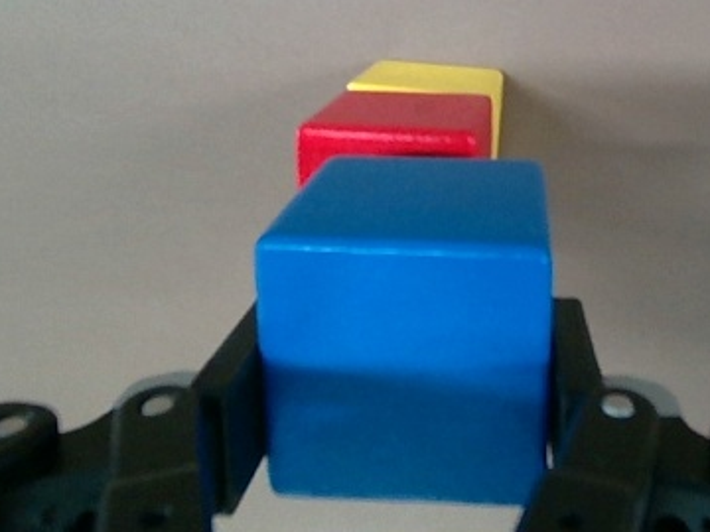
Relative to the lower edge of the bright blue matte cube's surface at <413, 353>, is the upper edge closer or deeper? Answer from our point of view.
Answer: closer
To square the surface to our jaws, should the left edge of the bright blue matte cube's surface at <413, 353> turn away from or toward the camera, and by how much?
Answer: turn it toward the camera by 1°
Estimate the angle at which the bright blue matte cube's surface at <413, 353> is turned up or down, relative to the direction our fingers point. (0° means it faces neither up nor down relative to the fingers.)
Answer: down by 2°
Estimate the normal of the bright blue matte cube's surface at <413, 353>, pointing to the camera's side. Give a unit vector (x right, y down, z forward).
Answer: (-0.15, 0.40, -0.90)
